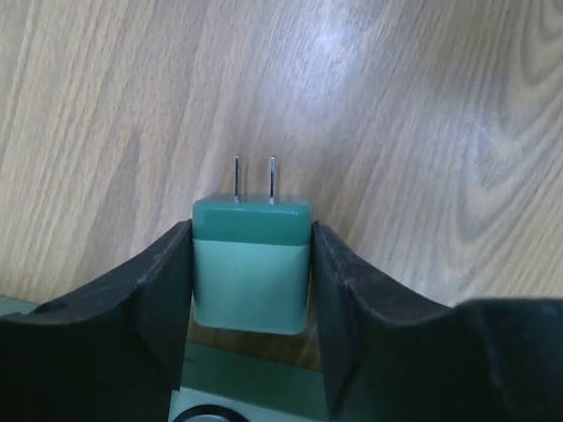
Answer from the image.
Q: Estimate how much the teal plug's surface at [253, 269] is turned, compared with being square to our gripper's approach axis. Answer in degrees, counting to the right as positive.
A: -6
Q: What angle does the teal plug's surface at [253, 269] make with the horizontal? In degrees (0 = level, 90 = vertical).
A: 4 deg
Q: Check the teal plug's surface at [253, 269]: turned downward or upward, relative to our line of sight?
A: down
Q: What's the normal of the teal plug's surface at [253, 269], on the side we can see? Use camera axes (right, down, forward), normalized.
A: [-0.04, 0.18, -0.98]
